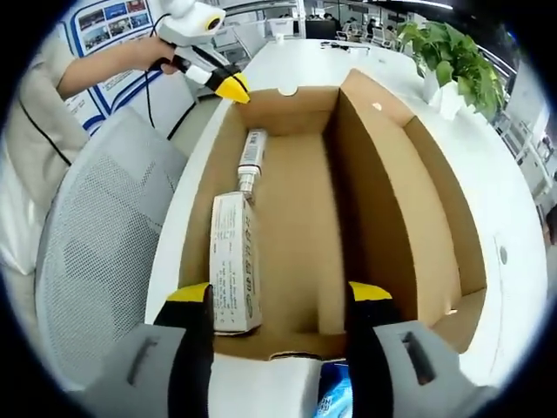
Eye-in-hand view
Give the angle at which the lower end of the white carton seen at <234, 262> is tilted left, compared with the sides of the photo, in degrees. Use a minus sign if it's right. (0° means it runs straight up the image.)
-1
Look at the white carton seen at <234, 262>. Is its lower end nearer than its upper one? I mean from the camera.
Yes
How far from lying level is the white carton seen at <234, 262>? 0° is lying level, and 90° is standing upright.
0°
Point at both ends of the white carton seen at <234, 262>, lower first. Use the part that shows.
<237, 333> and <235, 191>
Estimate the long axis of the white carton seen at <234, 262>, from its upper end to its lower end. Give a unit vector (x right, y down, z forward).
(0.09, 0.86, -0.51)
